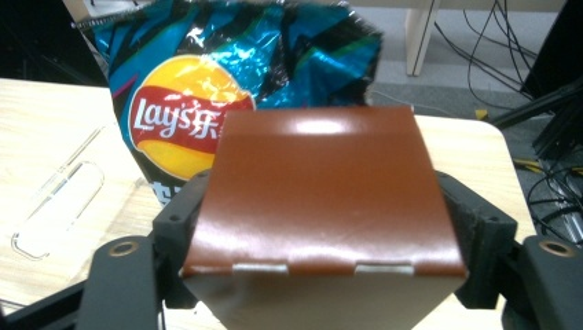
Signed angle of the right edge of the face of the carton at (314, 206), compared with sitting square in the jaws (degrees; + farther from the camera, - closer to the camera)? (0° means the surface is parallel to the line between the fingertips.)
-3

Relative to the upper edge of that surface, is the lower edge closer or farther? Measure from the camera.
closer

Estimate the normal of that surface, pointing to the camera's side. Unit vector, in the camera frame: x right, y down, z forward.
(-0.04, -0.61, -0.79)

